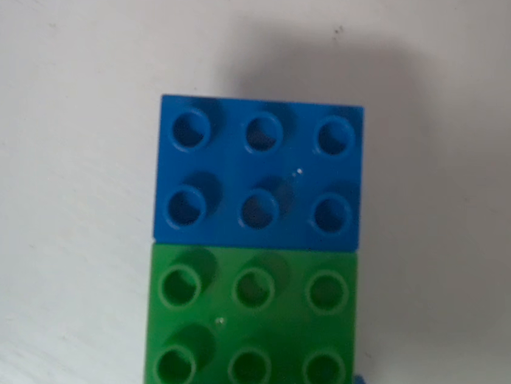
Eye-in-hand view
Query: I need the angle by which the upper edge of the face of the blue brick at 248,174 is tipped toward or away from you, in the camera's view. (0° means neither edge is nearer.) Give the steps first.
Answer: Normal (right, down, forward): x=-0.02, y=-0.04, z=-1.00
Result: 5° away
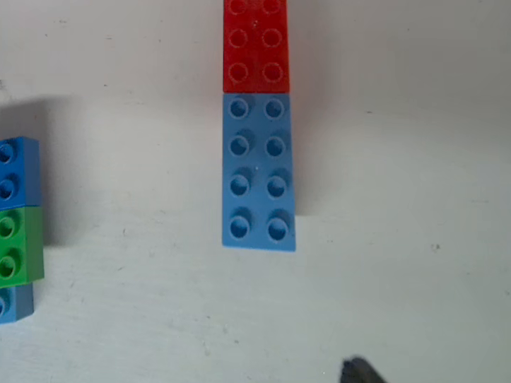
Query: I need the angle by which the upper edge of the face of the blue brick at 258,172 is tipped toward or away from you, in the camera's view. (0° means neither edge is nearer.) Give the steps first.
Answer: Normal (right, down, forward): x=-0.01, y=-0.02, z=-1.00
Result: 3° away
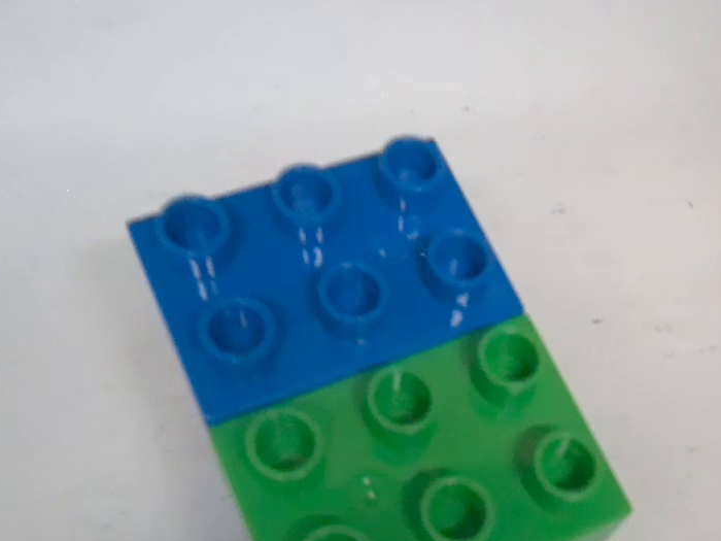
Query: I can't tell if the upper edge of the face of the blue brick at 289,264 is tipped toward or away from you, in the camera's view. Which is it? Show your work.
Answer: Normal (right, down, forward): x=0.03, y=-0.63, z=-0.77
Result: away
